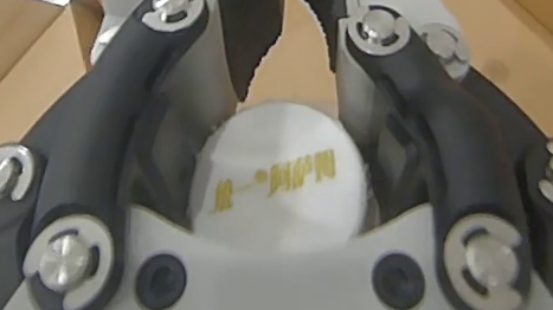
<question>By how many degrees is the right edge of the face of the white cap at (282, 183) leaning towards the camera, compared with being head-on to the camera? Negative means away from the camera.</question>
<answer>12</answer>
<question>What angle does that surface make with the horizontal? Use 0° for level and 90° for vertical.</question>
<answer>11 degrees</answer>
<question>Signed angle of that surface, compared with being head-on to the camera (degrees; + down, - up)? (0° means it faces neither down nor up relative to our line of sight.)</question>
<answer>-22</answer>
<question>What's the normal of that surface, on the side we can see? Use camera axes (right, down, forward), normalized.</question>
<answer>[-0.21, -0.40, -0.89]</answer>
